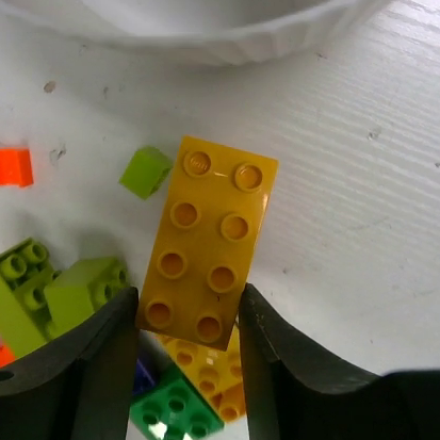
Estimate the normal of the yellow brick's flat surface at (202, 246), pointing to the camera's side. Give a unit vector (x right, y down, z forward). (-0.02, 0.01, -1.00)
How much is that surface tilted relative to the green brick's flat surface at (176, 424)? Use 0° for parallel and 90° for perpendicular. 13 degrees
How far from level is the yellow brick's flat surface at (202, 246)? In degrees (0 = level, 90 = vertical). 18 degrees
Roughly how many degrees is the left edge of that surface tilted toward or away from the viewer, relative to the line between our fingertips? away by 3 degrees
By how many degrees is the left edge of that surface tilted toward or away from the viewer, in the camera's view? away by 3 degrees
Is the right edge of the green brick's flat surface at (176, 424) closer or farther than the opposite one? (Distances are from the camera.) closer
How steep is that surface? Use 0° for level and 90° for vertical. 7 degrees
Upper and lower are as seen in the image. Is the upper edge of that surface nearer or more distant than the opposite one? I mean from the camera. nearer
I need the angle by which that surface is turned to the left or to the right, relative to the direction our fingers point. left by 15 degrees
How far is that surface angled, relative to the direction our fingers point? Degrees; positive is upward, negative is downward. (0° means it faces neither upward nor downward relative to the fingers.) 38
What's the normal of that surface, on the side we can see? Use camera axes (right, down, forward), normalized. (-0.18, 0.16, -0.97)
